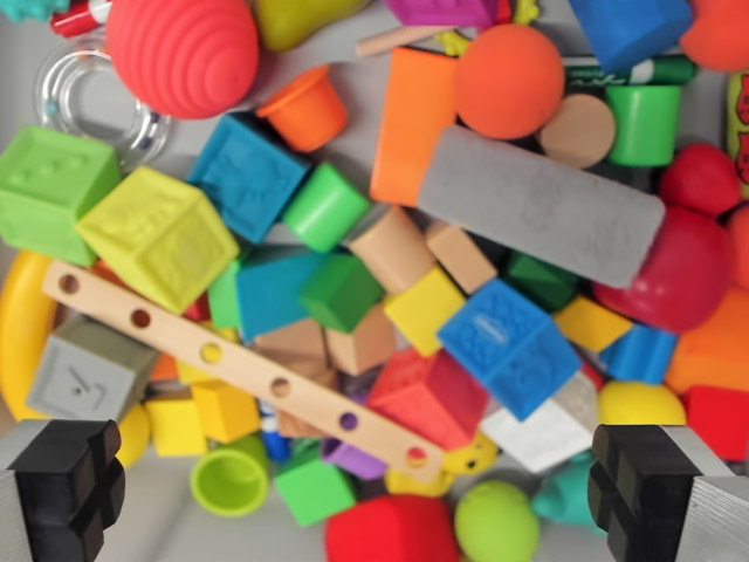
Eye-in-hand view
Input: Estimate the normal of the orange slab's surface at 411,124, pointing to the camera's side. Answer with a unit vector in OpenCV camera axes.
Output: (-0.10, 0.31, -0.95)
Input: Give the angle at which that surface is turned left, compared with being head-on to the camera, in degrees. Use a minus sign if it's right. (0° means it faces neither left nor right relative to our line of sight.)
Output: 2
